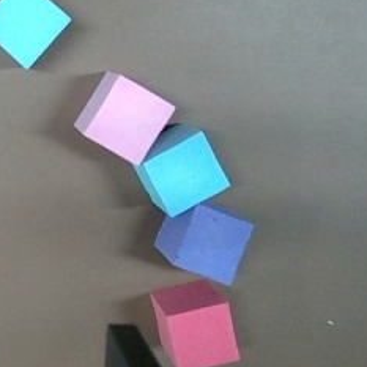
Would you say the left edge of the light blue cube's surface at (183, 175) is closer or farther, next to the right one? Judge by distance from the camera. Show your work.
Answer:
Normal (right, down, forward): (0.31, 0.22, -0.93)
Result: Closer.
